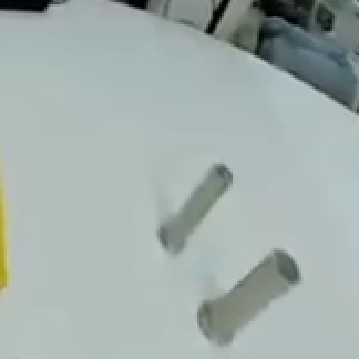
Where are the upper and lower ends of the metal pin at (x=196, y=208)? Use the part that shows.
(x=227, y=169) and (x=164, y=246)
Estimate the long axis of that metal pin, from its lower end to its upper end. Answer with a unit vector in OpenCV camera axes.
x=0.50, y=-0.66, z=-0.55
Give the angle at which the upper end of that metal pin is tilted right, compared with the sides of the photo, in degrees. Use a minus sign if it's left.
39
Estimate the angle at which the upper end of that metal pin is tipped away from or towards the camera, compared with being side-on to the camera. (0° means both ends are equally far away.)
35° towards.
